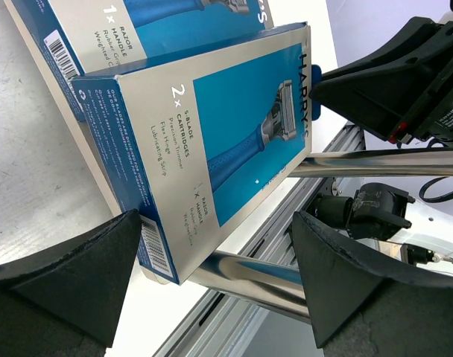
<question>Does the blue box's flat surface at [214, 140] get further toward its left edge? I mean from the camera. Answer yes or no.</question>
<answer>No</answer>
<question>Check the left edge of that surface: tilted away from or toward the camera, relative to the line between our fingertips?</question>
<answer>Toward the camera</answer>
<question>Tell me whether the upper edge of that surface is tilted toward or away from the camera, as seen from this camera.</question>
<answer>Toward the camera</answer>
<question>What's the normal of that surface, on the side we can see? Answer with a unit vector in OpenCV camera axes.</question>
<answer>[0.79, 0.17, -0.59]</answer>
